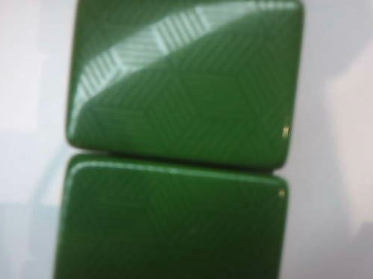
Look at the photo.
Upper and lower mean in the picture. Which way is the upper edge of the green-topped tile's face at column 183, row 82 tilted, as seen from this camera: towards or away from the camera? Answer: Away from the camera.
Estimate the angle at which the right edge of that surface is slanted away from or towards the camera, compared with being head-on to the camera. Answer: 8 degrees towards the camera.
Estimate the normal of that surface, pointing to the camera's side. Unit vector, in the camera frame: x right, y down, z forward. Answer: x=-0.12, y=-0.09, z=-0.99
